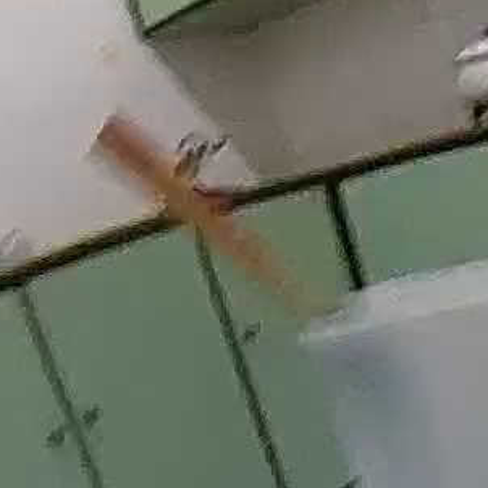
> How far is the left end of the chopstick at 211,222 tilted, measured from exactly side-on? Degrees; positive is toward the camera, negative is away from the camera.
8
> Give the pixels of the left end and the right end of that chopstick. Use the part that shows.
98,127 and 322,322
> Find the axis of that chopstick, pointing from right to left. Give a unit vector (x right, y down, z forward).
[-0.70, -0.69, -0.18]
